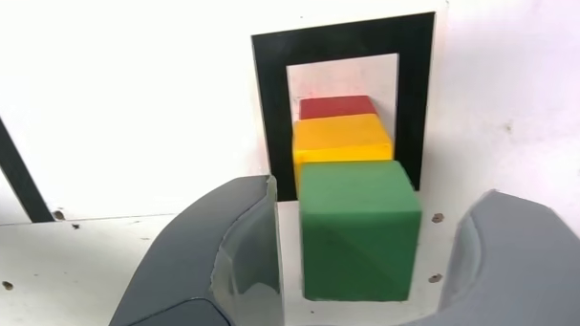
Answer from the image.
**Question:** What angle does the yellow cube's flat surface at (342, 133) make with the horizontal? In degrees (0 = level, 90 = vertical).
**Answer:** 89°

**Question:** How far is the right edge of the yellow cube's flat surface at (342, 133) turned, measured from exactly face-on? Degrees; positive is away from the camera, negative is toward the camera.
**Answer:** -3

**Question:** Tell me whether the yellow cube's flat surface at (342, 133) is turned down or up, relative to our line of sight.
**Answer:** Up

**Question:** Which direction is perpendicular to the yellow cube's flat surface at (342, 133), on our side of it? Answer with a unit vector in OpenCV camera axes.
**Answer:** [-0.08, -0.90, -0.43]

